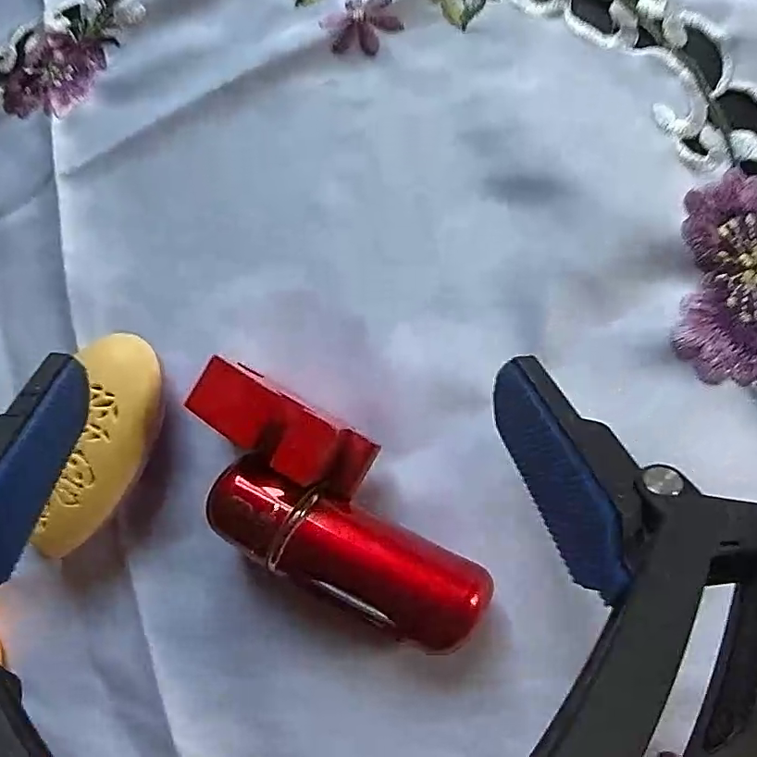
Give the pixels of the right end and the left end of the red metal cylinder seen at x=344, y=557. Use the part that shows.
x=480, y=617 and x=213, y=485
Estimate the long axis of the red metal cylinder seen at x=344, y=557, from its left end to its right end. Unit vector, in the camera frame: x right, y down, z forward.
[0.90, 0.41, -0.16]
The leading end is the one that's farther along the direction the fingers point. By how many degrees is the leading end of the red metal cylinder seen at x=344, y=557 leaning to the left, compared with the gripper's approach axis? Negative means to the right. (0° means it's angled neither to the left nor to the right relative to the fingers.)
60
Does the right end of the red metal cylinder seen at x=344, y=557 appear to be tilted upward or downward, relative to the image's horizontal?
Down
